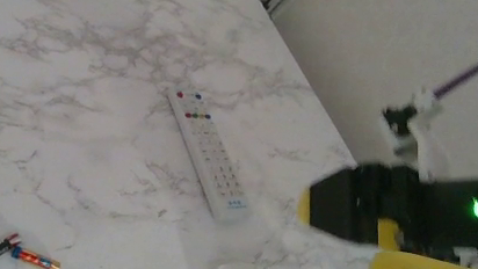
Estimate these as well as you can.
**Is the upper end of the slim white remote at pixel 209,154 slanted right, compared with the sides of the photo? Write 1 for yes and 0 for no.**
0

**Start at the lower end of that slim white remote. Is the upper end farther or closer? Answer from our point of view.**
Farther

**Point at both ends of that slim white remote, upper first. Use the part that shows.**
181,87 and 237,222

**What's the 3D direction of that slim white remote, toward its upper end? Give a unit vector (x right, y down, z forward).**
x=-0.37, y=-0.84, z=0.40

